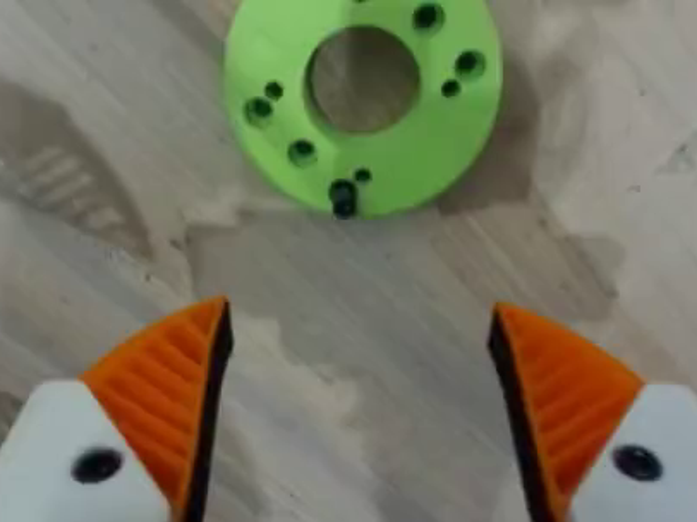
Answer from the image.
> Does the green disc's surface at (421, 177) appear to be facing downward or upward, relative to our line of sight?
Down.
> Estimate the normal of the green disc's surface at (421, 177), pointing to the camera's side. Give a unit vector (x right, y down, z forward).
[-0.04, 0.46, -0.89]
